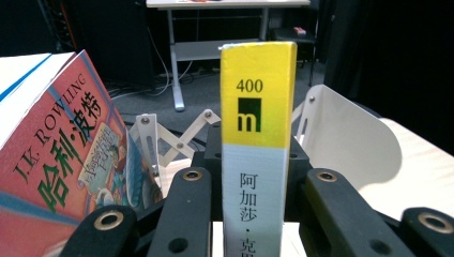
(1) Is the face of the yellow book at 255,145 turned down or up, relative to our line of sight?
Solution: Down.
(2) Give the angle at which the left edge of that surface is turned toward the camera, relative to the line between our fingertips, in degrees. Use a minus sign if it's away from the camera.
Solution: -9
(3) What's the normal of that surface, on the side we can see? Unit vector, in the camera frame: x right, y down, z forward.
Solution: x=-0.16, y=0.27, z=-0.95
